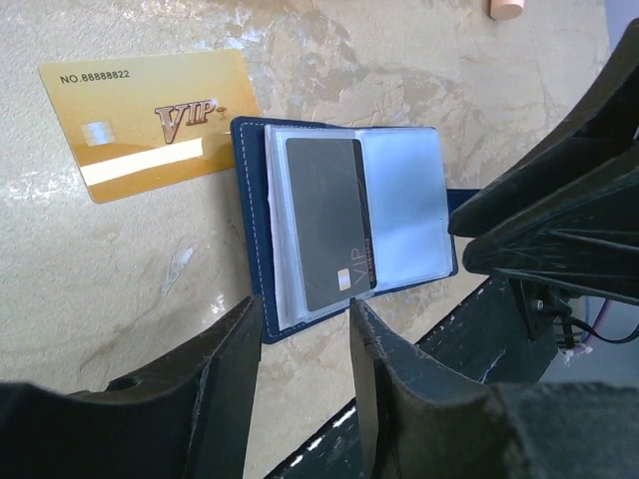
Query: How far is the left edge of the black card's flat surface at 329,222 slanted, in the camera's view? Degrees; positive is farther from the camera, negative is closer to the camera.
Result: -43
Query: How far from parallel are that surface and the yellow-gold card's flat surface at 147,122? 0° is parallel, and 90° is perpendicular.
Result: 5°
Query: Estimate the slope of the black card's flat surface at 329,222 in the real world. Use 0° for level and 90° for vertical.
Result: 5°
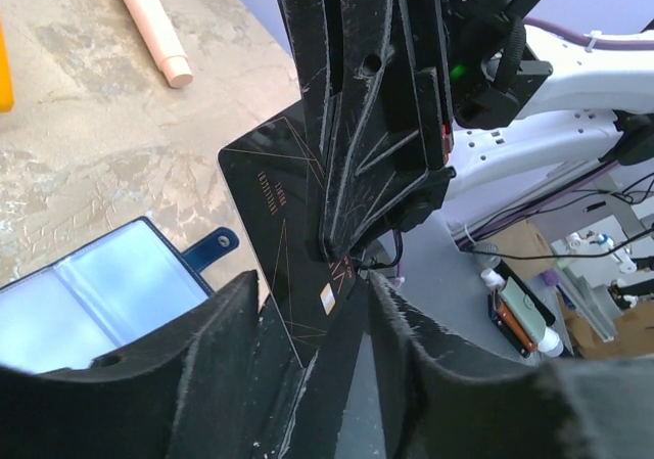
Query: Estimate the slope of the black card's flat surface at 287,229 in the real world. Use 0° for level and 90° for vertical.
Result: 30°
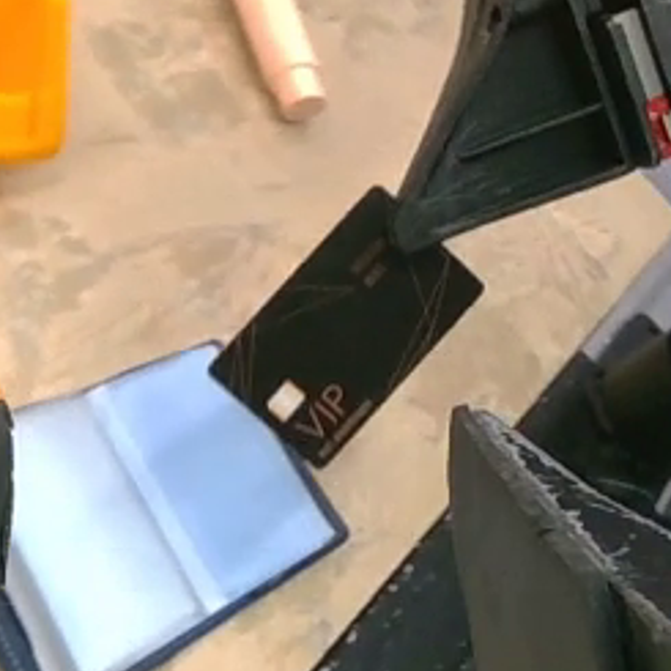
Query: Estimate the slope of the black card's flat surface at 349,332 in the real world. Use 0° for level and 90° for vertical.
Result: 61°
